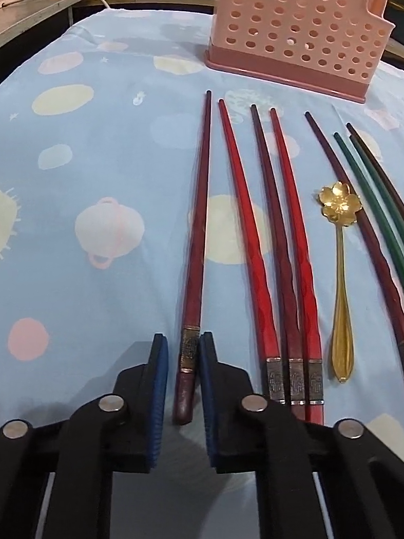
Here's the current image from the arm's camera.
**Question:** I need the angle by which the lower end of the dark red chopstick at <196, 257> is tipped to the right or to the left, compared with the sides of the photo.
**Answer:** Left by 5 deg

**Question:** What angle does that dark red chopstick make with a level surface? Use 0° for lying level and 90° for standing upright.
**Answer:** 0 deg

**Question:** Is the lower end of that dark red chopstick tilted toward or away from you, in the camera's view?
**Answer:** Toward

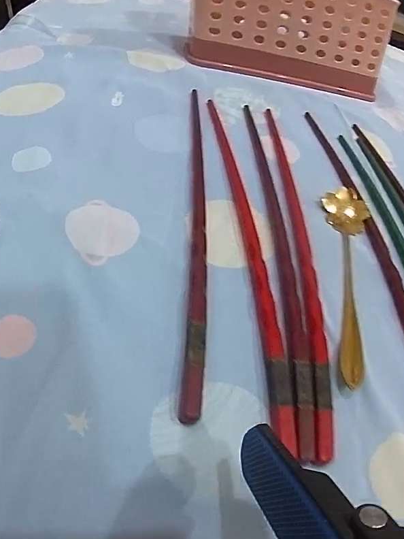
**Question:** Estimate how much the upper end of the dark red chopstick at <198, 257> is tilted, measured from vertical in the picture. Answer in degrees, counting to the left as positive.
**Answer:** -1

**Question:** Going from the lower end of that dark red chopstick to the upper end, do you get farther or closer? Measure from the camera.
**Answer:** Farther

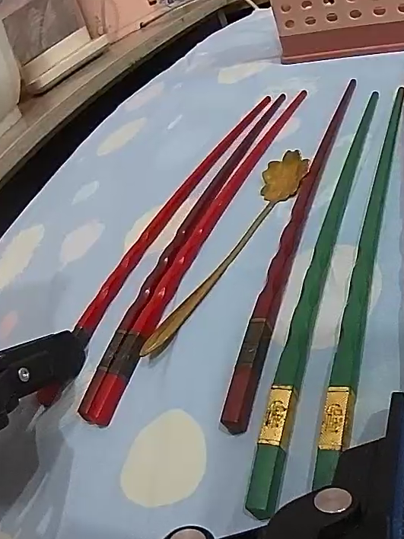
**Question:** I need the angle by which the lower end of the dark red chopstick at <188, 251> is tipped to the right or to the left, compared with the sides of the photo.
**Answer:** Left by 33 deg

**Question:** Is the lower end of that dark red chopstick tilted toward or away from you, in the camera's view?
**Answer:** Toward

